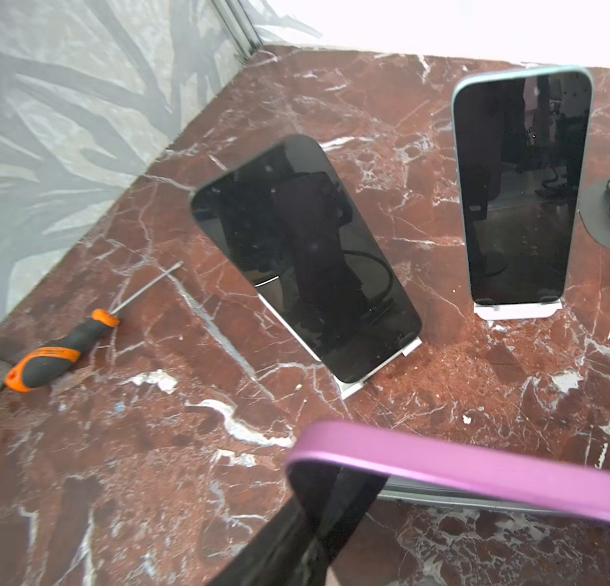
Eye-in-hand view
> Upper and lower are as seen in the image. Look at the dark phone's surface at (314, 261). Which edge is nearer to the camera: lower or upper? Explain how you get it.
Normal (right, down, forward): [0.07, 0.41, -0.91]
Result: Upper
